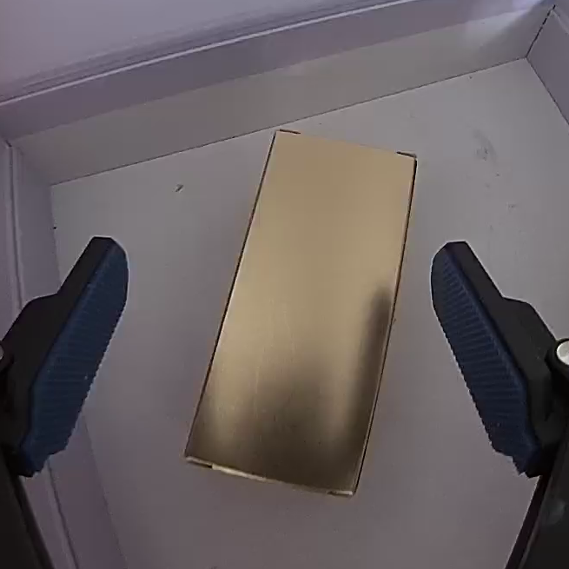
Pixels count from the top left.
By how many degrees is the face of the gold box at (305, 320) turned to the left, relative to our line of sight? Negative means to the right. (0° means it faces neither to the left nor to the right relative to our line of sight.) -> -3
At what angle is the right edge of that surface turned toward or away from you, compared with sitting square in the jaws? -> 1° toward me
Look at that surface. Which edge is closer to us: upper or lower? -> the lower edge
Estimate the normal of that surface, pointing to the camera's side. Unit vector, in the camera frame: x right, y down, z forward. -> [0.01, -0.24, -0.97]
